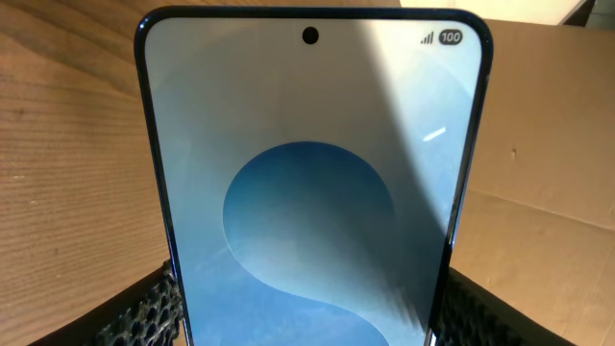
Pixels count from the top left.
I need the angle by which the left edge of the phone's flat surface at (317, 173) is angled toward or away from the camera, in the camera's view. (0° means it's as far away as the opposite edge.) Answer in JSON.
{"direction": "away", "degrees": 1}

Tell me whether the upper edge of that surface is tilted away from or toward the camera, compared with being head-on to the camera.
toward

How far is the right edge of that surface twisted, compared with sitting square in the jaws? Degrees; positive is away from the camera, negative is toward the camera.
-2

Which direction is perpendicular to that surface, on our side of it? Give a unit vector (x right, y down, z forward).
[-0.05, 0.34, -0.94]

